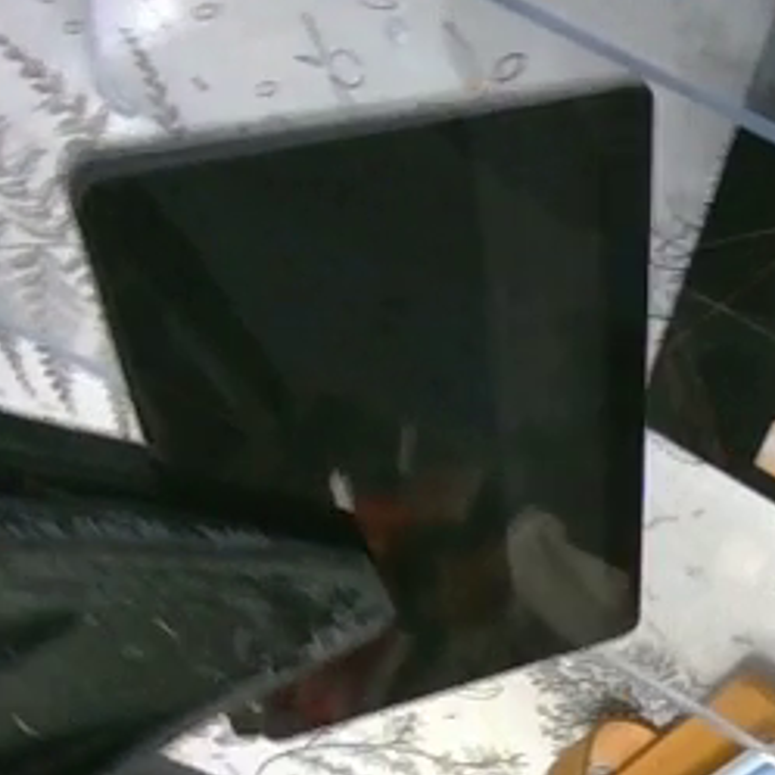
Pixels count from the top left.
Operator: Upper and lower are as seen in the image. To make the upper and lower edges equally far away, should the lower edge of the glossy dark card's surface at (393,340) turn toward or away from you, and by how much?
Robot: Turn it 37° toward me
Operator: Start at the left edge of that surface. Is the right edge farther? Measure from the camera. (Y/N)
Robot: Y
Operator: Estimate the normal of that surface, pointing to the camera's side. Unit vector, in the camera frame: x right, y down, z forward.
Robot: x=0.28, y=0.60, z=-0.75
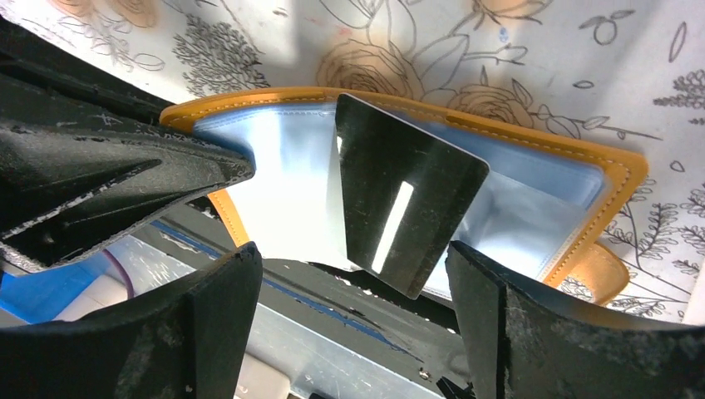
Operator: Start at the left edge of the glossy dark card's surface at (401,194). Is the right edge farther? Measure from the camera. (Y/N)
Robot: N
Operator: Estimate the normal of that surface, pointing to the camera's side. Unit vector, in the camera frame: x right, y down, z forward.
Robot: x=-0.49, y=0.55, z=-0.68
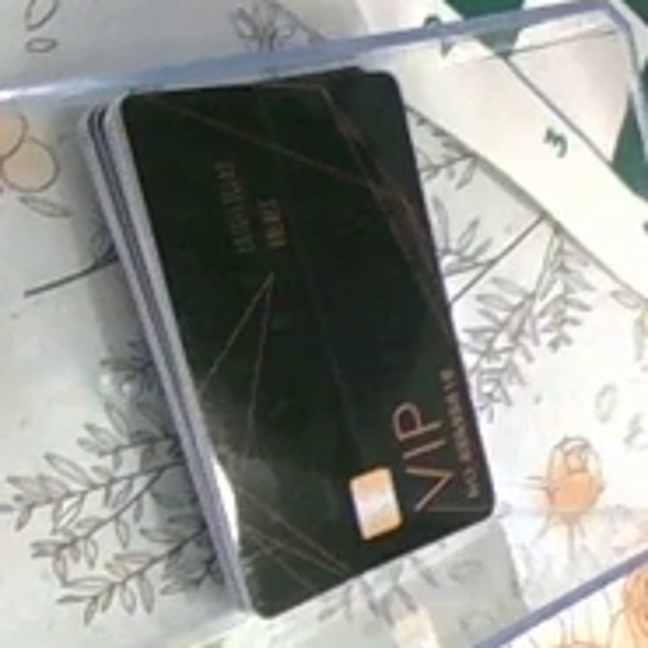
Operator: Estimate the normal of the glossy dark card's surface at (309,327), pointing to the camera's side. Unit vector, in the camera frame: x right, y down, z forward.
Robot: x=0.61, y=-0.05, z=-0.79
